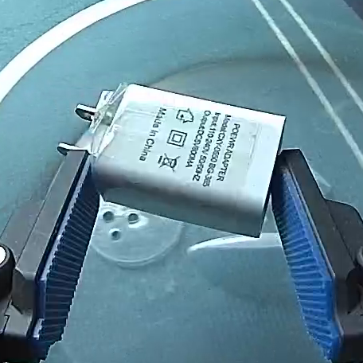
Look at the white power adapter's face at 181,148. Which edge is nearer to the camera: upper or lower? the lower edge
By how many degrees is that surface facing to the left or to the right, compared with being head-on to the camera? to the left by 7 degrees
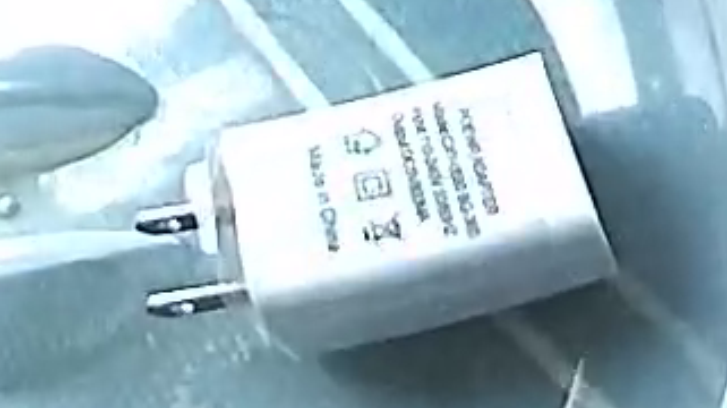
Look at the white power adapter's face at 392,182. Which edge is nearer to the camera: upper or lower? the lower edge
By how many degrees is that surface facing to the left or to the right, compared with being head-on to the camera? to the left by 13 degrees
